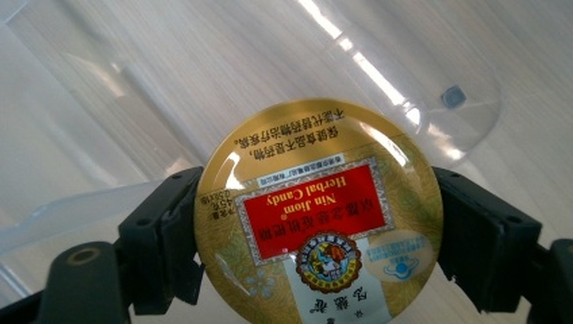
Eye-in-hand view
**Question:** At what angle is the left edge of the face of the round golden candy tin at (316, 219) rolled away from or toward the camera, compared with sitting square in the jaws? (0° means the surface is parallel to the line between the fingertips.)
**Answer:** 1° away

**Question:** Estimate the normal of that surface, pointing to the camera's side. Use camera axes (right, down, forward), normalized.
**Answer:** [-0.01, 0.03, -1.00]

